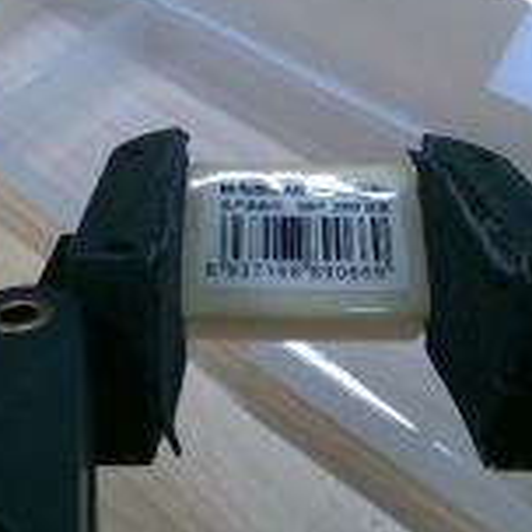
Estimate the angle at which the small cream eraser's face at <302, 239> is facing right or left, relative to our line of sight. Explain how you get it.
Normal (right, down, forward): [0.06, -0.37, -0.93]
Result: 6° right
